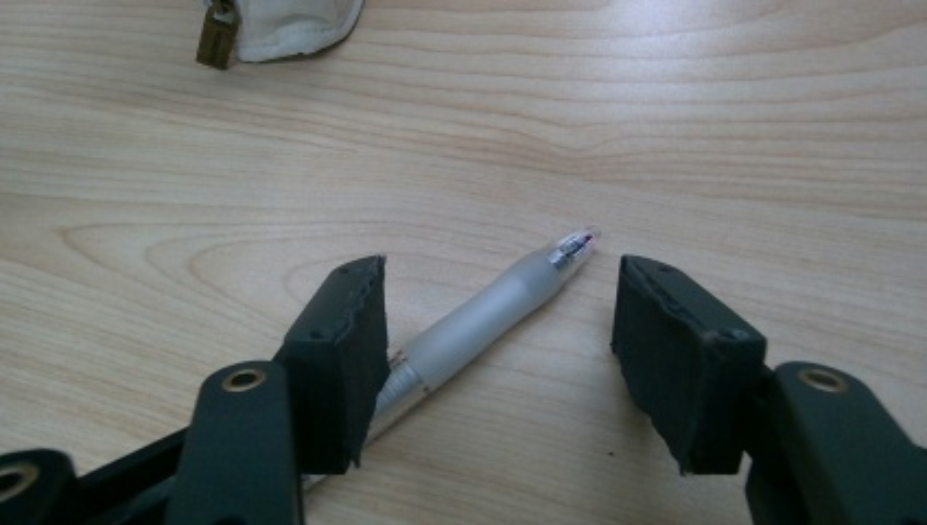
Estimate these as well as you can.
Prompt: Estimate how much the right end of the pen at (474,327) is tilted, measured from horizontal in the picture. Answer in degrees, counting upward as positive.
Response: 39

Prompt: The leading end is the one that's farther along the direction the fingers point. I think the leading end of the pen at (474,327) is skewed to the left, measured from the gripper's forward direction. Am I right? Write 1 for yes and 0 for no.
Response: 0

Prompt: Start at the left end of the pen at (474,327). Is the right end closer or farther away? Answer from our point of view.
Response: Farther away.

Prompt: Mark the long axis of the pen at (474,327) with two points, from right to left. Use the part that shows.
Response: (592,231) and (352,427)

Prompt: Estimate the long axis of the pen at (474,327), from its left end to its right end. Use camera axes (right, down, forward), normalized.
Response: x=0.77, y=-0.59, z=0.23

